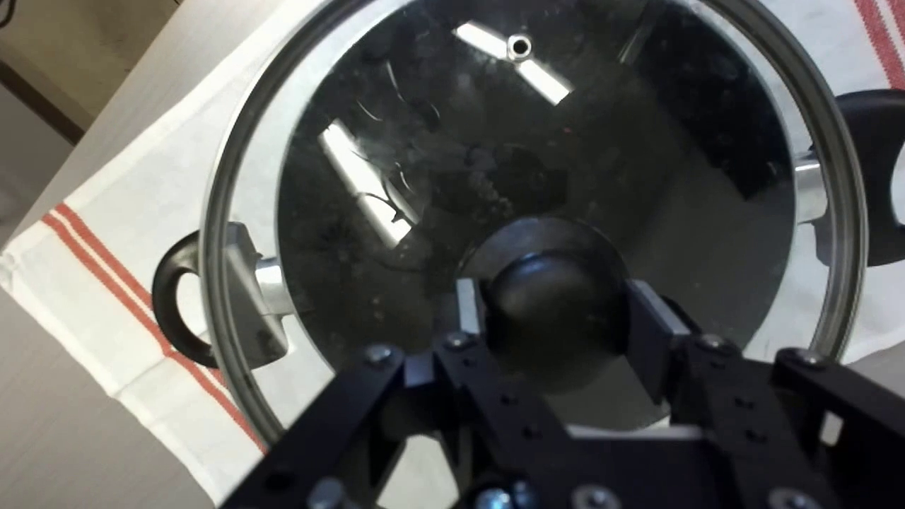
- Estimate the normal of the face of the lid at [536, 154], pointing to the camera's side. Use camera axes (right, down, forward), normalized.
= (-0.01, 0.20, -0.98)
